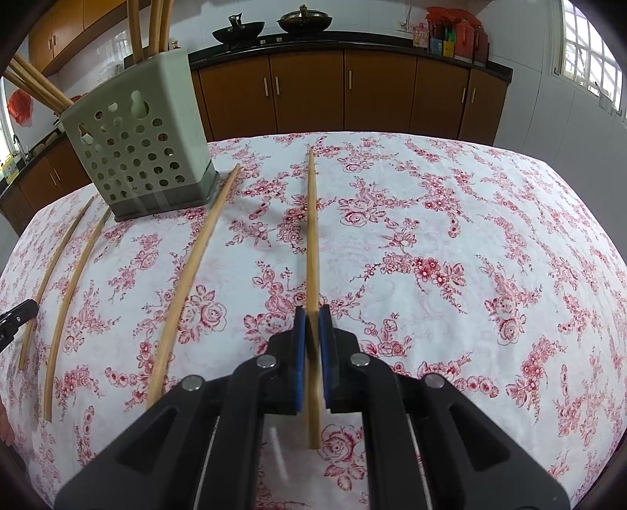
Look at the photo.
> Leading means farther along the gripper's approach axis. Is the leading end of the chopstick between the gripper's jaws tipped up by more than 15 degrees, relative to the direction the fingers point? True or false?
true
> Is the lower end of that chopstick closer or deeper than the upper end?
closer
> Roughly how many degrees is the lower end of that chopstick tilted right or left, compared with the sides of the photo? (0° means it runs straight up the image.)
1 degree right
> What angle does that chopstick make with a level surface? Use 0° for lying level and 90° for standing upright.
1 degree
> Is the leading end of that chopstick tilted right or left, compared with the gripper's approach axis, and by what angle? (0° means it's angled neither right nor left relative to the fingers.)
1 degree left
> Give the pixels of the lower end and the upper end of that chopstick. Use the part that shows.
<314, 449> and <311, 150>
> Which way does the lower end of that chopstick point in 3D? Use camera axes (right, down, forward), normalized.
[0.01, 0.76, -0.65]
